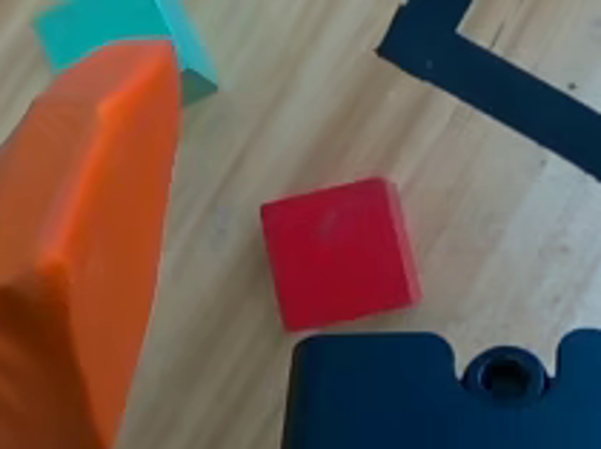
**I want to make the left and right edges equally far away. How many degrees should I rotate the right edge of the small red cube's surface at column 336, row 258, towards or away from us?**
turn it 10° away from us

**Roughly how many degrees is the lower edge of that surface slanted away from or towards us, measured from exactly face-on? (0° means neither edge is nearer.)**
1° towards us

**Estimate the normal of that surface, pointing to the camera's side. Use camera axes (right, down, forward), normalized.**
[-0.21, -0.05, -0.98]

